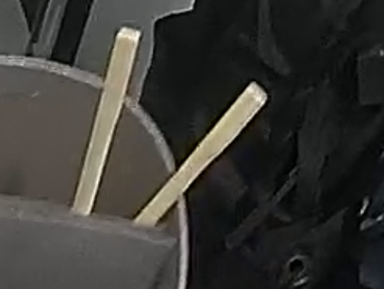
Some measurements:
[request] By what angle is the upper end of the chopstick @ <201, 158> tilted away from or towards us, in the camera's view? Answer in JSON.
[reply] {"direction": "towards", "degrees": 21}
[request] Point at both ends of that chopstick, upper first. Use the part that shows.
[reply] <261, 89> and <140, 226>
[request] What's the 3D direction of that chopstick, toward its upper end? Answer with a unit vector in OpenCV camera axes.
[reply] (0.63, -0.70, -0.35)
